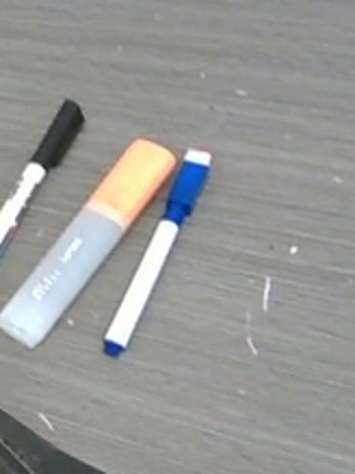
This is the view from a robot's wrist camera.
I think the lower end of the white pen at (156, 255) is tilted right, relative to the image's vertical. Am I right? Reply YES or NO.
NO
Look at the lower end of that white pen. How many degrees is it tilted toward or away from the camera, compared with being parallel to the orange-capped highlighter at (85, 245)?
Toward the camera by 1°.
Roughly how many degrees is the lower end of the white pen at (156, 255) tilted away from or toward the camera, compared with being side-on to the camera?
Toward the camera by 22°.
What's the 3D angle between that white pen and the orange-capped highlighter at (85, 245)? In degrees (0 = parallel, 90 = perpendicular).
10°.
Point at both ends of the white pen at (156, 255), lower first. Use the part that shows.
(110, 355) and (204, 151)
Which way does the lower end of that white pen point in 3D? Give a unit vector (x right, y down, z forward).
[-0.35, 0.85, -0.40]
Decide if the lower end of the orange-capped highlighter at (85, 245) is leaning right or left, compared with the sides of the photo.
Left.
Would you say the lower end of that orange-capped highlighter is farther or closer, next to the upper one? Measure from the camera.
Closer.
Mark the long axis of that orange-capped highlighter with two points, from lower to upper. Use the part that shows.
(16, 340) and (158, 143)
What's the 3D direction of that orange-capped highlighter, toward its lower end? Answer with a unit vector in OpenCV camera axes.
[-0.50, 0.78, -0.38]
